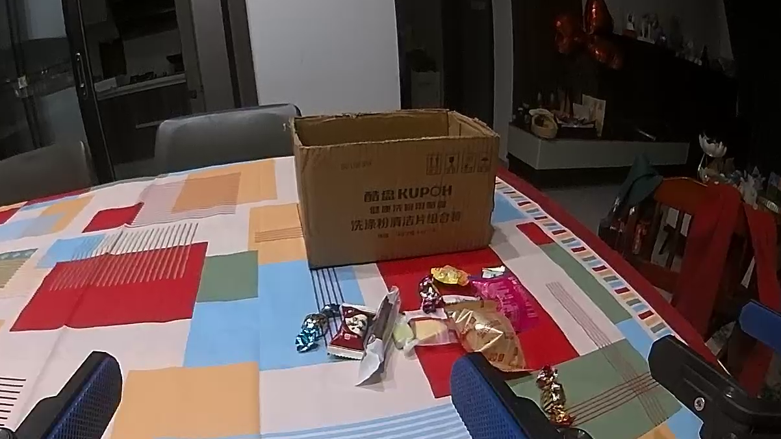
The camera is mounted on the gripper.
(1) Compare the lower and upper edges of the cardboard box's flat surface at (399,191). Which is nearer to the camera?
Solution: the upper edge
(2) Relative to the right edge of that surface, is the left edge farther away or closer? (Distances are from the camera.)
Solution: closer
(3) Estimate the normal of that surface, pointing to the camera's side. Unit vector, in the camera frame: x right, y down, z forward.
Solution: x=0.25, y=0.47, z=-0.85
